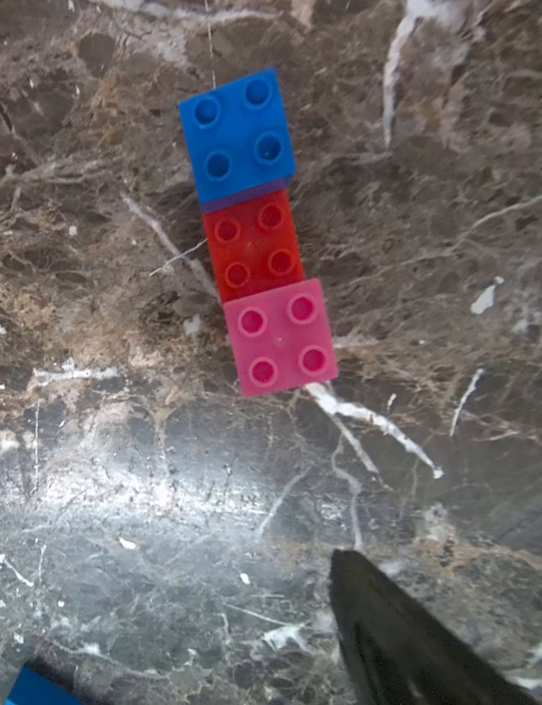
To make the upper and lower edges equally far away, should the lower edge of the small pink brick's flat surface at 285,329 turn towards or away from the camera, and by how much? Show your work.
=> Normal (right, down, forward): (0.06, 0.08, -0.99)
Result: Turn it towards the camera by 2 degrees
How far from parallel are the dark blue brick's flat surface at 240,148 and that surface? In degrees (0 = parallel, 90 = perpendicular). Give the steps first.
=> Normal (right, down, forward): (0.10, 0.14, -0.98)
Other normal: (0.06, 0.08, -0.99)
Result: 4 degrees
